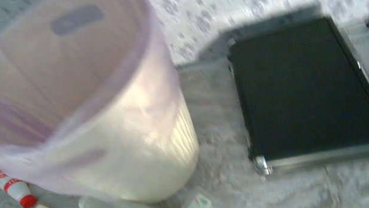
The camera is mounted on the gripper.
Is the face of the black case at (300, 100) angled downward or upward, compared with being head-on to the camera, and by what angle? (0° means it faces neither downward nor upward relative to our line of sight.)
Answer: Upward by 35 degrees
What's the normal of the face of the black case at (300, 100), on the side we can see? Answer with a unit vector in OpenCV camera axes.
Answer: [-0.27, -0.56, -0.79]
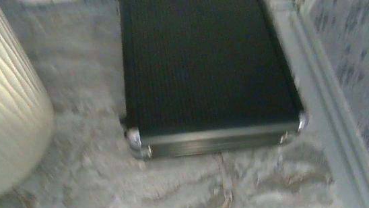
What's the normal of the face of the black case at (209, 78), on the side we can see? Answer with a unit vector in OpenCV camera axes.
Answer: [0.06, -0.56, -0.83]
